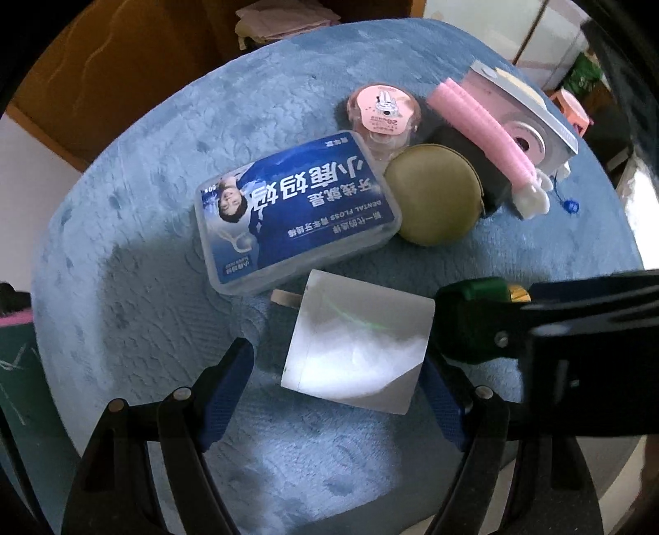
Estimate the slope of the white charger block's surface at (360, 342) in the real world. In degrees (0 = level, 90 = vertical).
1 degree
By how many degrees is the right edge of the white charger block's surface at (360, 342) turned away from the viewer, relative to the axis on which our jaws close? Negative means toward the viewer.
-3
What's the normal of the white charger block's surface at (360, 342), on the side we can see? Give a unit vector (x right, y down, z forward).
x=-0.04, y=-0.18, z=-0.98
